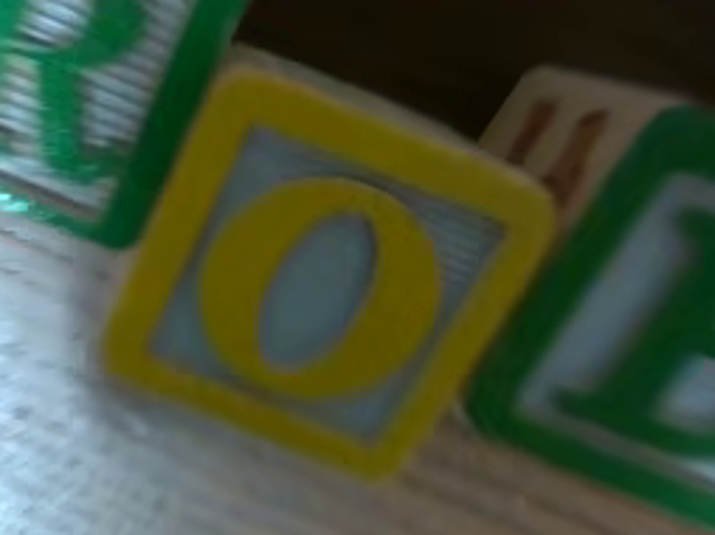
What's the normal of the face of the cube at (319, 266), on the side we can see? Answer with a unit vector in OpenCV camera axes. (0.13, 0.32, -0.94)
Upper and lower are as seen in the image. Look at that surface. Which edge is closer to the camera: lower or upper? upper
